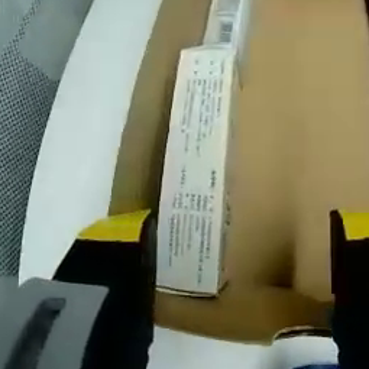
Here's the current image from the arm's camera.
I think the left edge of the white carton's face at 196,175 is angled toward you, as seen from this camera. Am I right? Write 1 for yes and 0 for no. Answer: 0
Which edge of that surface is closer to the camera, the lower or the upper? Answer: Lower.
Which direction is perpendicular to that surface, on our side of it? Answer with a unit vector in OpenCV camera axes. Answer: x=-0.26, y=-0.15, z=-0.95
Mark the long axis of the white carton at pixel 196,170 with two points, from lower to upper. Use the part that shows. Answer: 186,296 and 210,42
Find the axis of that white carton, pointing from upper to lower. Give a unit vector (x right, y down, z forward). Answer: x=-0.11, y=0.99, z=-0.13
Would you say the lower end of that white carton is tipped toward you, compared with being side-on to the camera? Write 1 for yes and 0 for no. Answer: 1
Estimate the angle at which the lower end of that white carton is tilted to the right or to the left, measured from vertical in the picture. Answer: Left by 6 deg.
